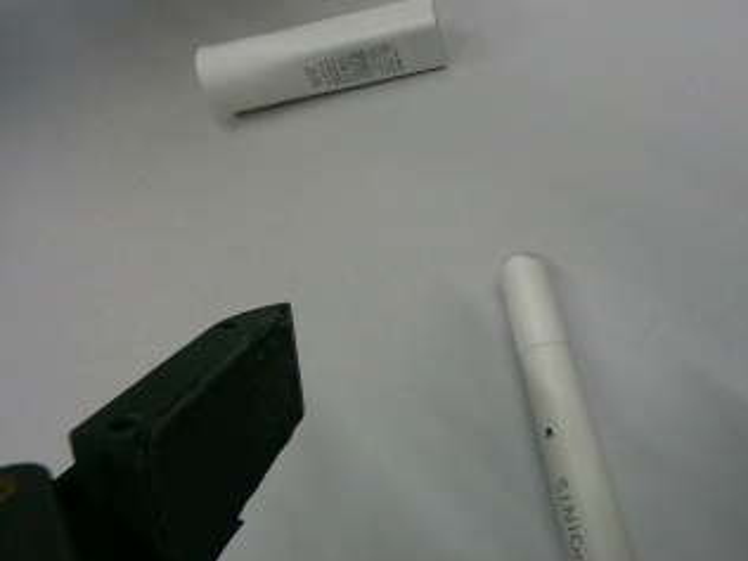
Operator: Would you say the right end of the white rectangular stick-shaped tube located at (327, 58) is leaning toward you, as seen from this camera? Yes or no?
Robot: Yes.
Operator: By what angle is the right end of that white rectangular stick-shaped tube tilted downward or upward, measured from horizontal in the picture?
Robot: 11° up.
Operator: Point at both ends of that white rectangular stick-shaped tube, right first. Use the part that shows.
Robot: (441, 36) and (202, 82)
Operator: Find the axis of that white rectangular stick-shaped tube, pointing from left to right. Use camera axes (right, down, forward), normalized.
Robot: [0.95, -0.18, -0.24]
